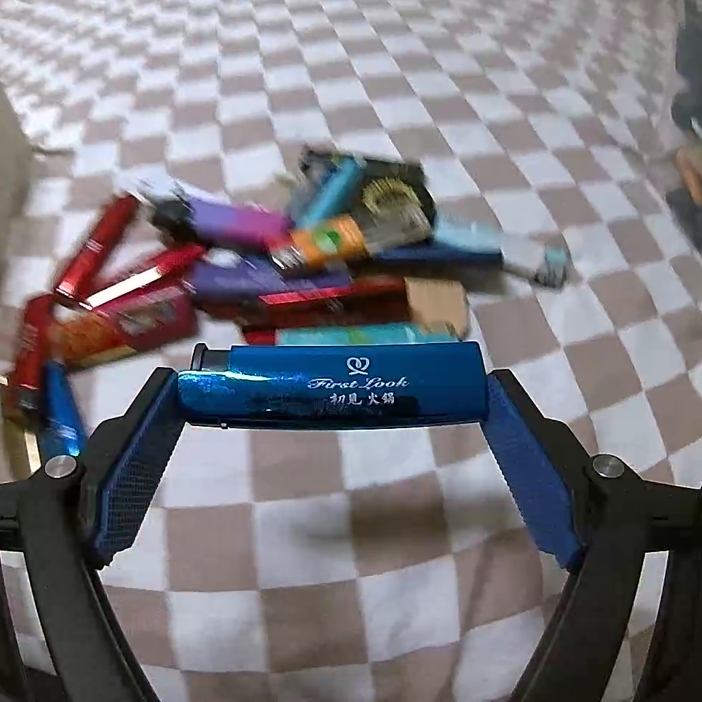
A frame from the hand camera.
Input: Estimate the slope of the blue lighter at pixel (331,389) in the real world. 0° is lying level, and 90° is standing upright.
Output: 1°.
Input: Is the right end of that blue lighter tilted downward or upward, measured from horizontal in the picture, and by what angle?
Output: 0°.
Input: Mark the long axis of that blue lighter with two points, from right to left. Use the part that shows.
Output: (486,382) and (177,385)
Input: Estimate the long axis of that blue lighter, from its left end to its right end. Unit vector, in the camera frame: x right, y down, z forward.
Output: (1.00, -0.01, 0.02)
